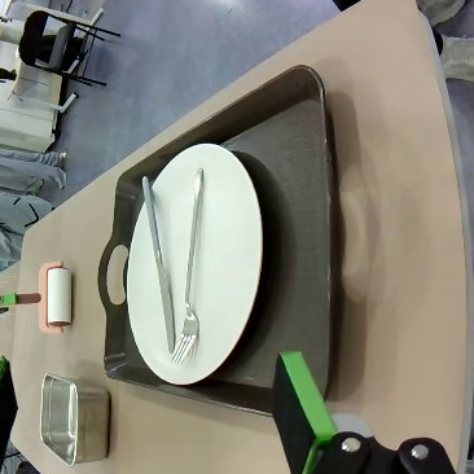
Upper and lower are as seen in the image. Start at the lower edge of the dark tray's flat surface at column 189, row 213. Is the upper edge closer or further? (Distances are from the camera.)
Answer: further
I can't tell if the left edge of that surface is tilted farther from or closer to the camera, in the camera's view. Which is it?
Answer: farther
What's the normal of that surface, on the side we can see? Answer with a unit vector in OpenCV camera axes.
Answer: [-0.70, -0.17, -0.69]
